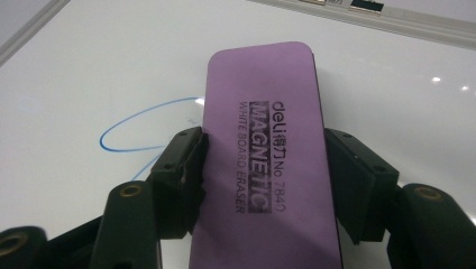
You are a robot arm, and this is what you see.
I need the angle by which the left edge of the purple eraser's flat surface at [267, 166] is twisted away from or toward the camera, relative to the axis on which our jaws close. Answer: away from the camera by 10°
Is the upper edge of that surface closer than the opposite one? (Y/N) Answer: N
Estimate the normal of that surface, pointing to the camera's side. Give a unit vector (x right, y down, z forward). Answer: x=-0.16, y=-0.34, z=-0.93
